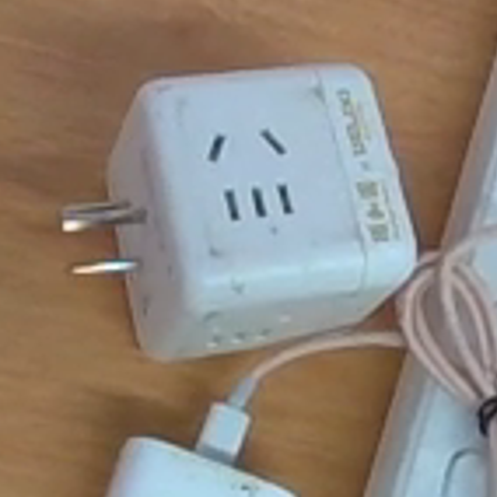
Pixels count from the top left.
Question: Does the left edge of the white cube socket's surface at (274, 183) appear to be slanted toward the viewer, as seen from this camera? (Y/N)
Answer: Y

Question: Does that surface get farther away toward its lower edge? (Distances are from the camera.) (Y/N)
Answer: N

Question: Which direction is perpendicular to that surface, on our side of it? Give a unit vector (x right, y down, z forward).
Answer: [0.25, -0.34, -0.91]

